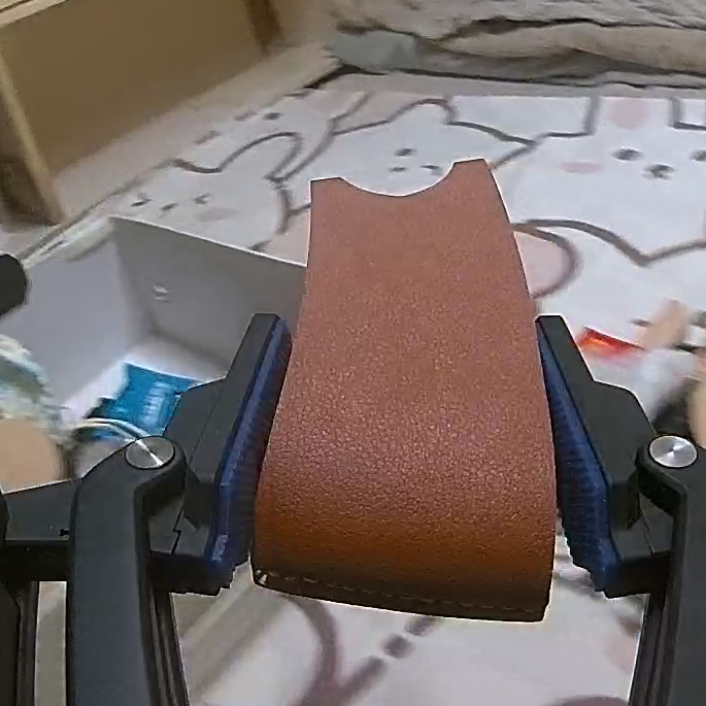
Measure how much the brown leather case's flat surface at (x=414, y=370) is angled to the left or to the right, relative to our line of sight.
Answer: 2 deg to the left
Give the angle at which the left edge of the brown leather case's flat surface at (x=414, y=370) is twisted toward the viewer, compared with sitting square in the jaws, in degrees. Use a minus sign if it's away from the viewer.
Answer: -2
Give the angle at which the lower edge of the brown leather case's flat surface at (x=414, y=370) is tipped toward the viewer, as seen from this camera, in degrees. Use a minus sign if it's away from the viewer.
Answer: 39
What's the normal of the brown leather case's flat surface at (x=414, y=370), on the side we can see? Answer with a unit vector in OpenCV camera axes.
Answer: [-0.09, -0.65, -0.76]
